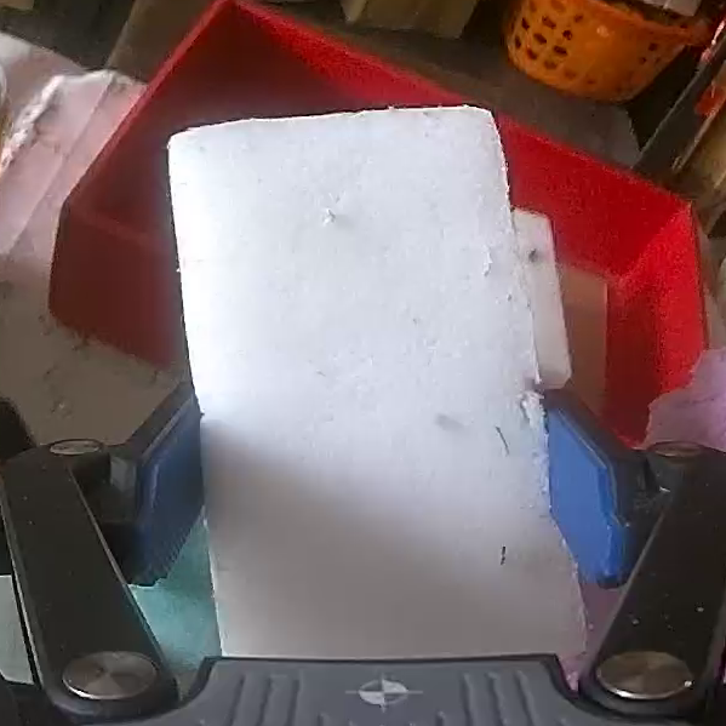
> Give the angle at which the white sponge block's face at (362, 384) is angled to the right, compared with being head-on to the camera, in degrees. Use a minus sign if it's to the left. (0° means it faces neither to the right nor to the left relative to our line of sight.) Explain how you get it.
Normal (right, down, forward): [0.04, -0.09, -1.00]
Result: 2
